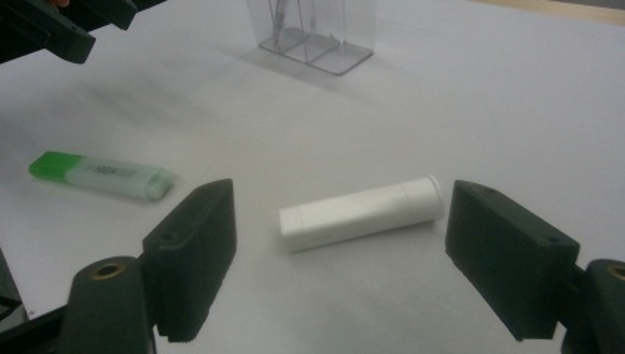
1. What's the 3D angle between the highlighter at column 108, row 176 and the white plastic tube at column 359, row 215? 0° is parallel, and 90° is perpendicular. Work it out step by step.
Ends: right column 170, row 189; left column 31, row 160
Axis, left to right (right, down, forward): [0.95, 0.16, -0.26]
Other ends: right column 441, row 196; left column 281, row 232
Other axis, left to right: [0.97, -0.22, 0.00]
Result: 27°.
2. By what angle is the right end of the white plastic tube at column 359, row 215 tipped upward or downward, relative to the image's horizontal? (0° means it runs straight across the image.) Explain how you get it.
Ends: right column 441, row 196; left column 281, row 232
Result: 13° up.
